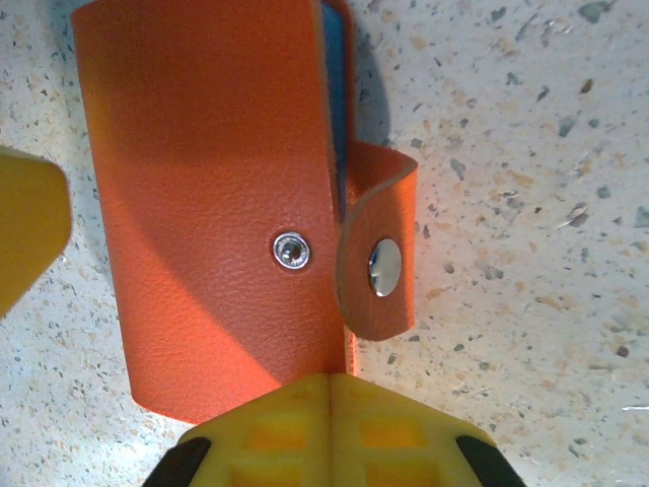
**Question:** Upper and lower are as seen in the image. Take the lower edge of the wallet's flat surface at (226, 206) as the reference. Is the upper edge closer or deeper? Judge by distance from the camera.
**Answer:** closer

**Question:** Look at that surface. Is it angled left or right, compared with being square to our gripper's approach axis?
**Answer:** left

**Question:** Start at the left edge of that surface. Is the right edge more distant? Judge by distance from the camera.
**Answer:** no

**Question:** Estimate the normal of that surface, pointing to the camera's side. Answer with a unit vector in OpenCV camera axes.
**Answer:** (-0.35, 0.26, -0.90)

